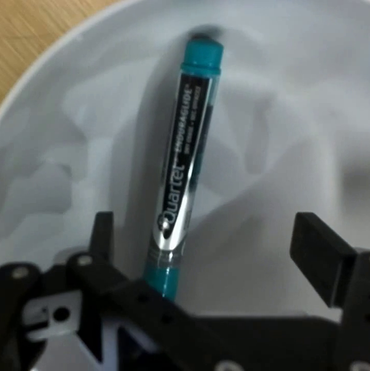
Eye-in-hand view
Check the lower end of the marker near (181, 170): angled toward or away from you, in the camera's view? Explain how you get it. Ends: lower (159, 297); upper (205, 38)
Axis, upper to lower (right, down, forward): (-0.17, 0.90, 0.40)
Result: Away.
